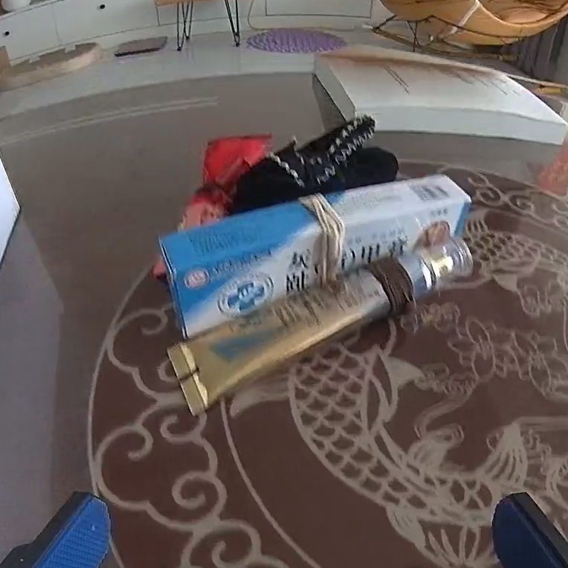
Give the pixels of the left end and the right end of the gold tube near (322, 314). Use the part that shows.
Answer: (177, 383) and (468, 248)
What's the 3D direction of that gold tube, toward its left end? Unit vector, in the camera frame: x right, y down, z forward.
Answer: (-0.90, 0.41, -0.13)
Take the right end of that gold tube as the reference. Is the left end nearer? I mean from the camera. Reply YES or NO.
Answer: YES
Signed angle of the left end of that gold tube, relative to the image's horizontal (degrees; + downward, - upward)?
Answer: 25
